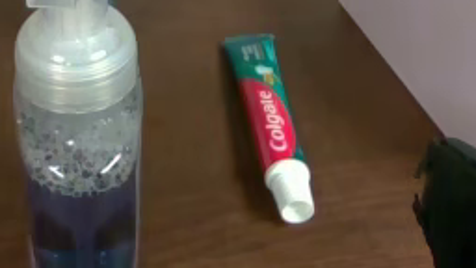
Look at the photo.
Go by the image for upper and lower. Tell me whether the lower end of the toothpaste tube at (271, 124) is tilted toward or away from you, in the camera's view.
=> toward me
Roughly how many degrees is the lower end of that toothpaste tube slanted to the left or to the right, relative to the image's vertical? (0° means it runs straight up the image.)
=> 16 deg to the right
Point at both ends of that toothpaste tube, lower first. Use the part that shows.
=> (300, 221) and (245, 34)
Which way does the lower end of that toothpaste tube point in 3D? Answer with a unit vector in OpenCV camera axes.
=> x=0.15, y=0.71, z=-0.69
